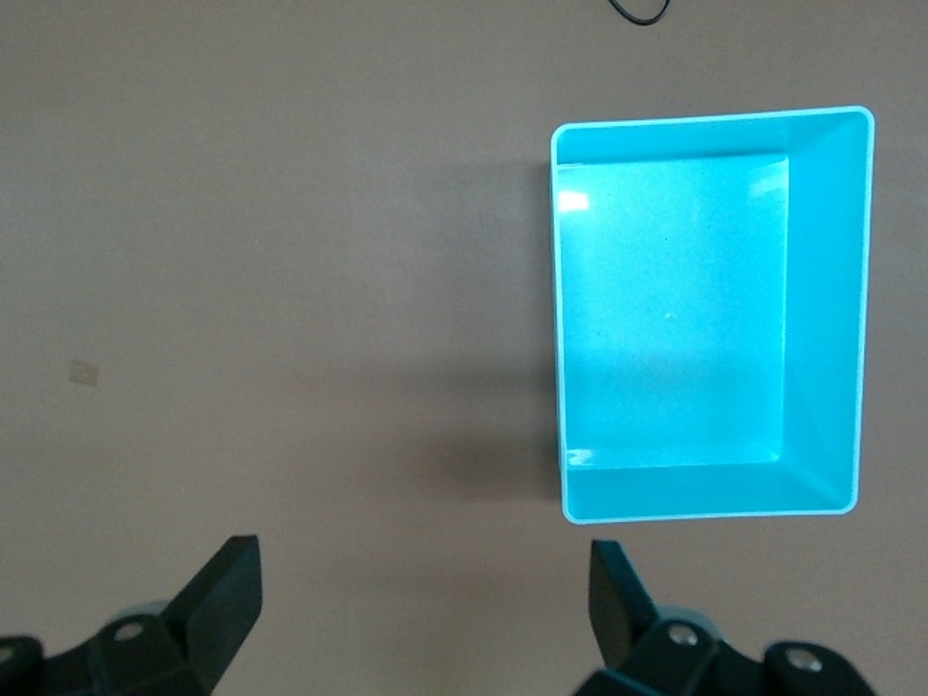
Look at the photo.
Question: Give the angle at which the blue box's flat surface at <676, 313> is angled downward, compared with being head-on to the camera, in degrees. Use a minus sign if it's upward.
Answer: 4

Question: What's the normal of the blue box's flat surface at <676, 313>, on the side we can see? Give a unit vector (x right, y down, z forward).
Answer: (-0.05, 0.13, -0.99)

